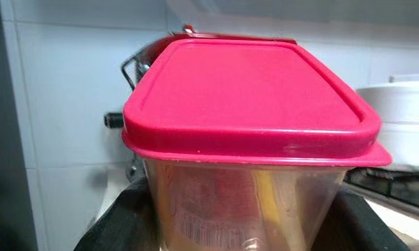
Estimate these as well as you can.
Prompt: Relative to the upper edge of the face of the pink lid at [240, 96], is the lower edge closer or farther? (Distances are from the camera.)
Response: Closer

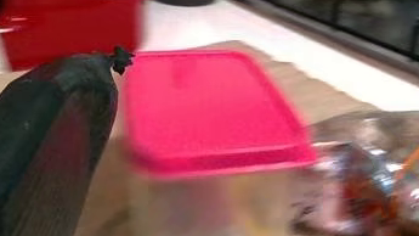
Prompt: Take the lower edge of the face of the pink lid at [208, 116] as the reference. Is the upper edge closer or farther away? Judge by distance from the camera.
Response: Farther away

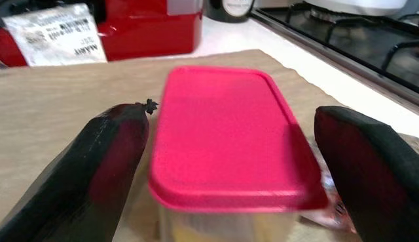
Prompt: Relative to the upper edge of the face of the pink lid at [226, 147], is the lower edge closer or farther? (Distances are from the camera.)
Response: Closer

